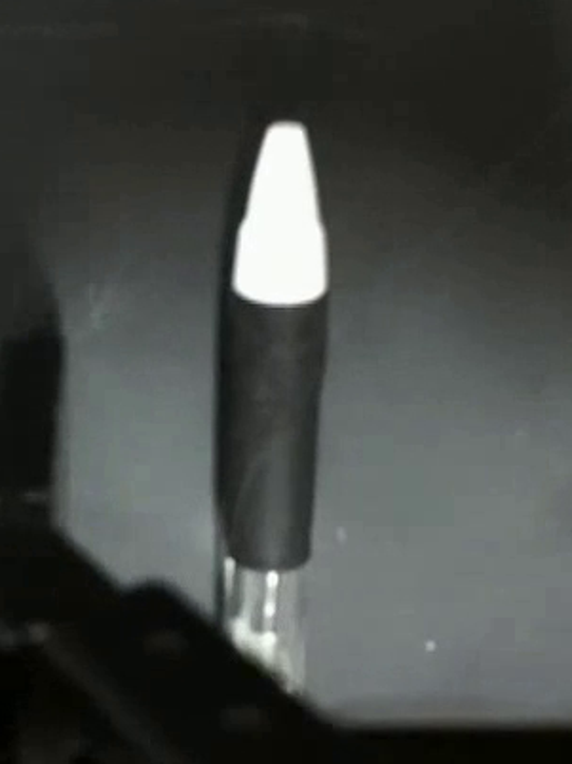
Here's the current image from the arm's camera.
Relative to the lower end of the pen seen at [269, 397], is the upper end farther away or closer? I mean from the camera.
Closer
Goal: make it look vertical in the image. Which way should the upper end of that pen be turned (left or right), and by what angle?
Turn it 3 deg left
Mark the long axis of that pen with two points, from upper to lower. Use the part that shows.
[285, 120] and [253, 687]
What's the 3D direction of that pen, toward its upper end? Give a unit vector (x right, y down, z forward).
(0.06, -0.91, -0.41)
